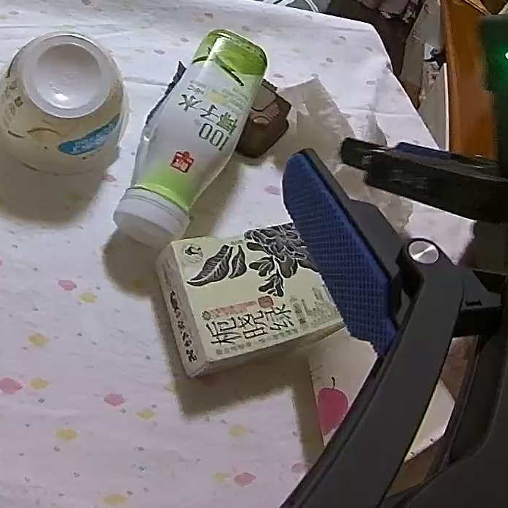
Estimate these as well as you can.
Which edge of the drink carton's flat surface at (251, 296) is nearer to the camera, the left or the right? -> left
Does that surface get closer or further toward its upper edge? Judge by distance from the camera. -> further
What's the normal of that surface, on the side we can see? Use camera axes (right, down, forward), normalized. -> x=0.39, y=-0.50, z=-0.77
